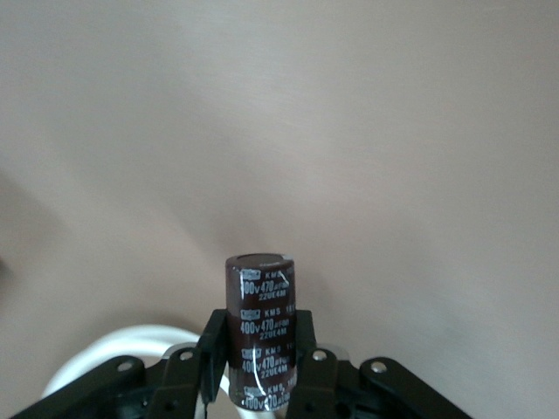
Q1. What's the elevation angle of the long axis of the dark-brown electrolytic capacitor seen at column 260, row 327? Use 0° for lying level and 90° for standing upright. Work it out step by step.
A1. Ends: lower column 262, row 411; upper column 258, row 253
Axis, upper to lower (right, down, forward): (0.02, 1.00, 0.06)
Up: (-0.10, 0.09, -0.99)
Result: 1°

